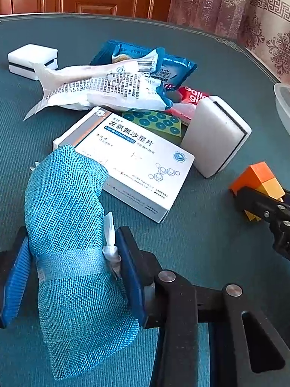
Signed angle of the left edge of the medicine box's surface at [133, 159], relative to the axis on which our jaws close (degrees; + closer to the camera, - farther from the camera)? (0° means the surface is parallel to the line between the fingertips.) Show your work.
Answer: Normal (right, down, forward): [0.27, -0.52, -0.81]
Line between the fingertips: [0.95, -0.01, 0.30]
Result: 1
